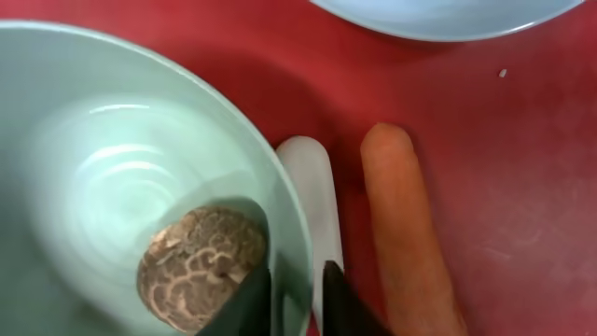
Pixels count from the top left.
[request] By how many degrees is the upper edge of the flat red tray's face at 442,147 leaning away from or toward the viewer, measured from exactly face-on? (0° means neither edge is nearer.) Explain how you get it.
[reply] Normal (right, down, forward): (0.11, 0.19, -0.98)
Result: toward by 9°
